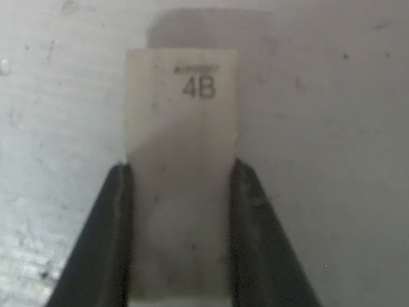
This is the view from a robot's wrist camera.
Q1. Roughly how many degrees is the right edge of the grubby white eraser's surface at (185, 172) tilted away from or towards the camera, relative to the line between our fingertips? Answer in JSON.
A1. {"direction": "towards", "degrees": 2}

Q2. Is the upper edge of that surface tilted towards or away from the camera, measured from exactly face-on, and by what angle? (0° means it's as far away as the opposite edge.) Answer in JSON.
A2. {"direction": "towards", "degrees": 12}

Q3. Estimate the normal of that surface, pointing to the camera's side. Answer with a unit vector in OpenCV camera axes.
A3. (0.01, 0.18, -0.98)

